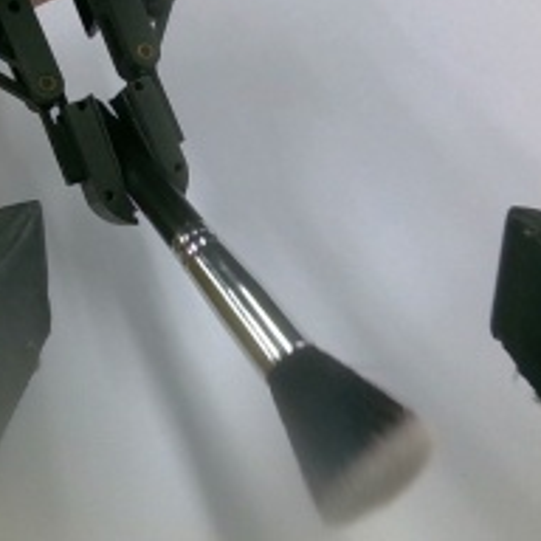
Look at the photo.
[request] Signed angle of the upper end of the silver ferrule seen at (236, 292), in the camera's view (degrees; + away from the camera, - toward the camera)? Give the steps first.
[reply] Ends: upper (184, 230); lower (289, 356)
Axis, lower to upper (right, down, forward): x=-0.57, y=-0.63, z=0.53
Result: 33
